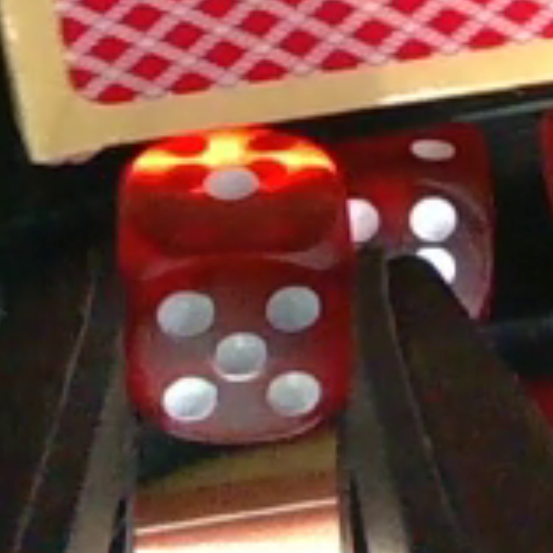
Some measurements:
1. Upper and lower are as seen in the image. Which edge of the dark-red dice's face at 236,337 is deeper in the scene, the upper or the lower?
the lower edge
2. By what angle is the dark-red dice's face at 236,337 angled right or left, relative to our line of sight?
right by 5°
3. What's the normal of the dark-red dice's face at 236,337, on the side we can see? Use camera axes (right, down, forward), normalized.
(0.09, 0.54, -0.84)
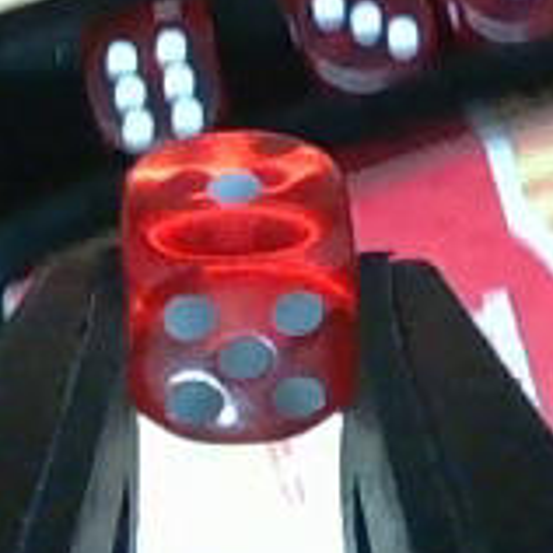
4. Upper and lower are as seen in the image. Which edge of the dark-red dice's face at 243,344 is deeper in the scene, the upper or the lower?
the lower edge
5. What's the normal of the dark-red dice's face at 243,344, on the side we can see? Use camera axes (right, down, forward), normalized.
(0.06, 0.41, -0.91)
